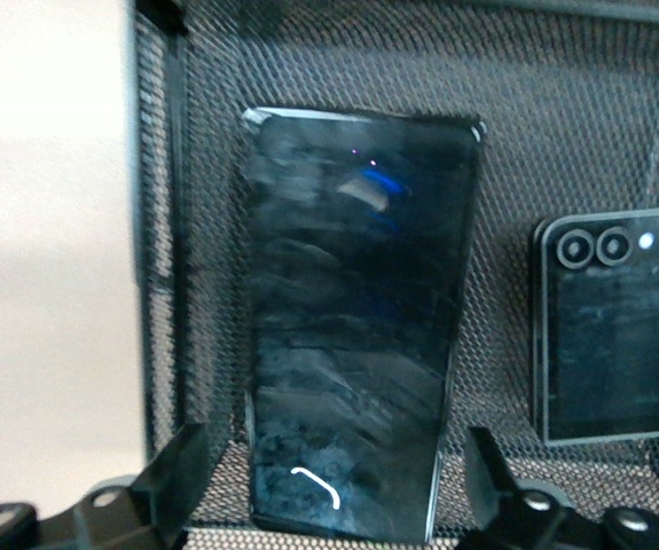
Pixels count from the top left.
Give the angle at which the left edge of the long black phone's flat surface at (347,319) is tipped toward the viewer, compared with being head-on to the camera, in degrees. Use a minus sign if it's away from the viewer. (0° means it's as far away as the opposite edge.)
-5
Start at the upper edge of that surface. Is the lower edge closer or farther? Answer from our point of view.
Farther
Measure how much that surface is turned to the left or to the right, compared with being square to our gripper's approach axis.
3 degrees to the left
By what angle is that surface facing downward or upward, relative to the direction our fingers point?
5 degrees downward
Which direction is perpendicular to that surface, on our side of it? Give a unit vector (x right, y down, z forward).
x=-0.13, y=0.20, z=-0.97
